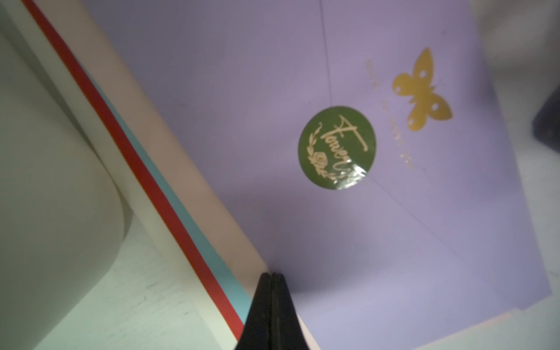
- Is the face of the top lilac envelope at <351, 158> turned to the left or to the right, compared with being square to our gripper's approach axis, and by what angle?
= 6° to the left
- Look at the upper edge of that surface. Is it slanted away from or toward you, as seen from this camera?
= toward me
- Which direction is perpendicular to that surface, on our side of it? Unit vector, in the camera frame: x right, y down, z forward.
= [-0.09, 0.28, -0.95]
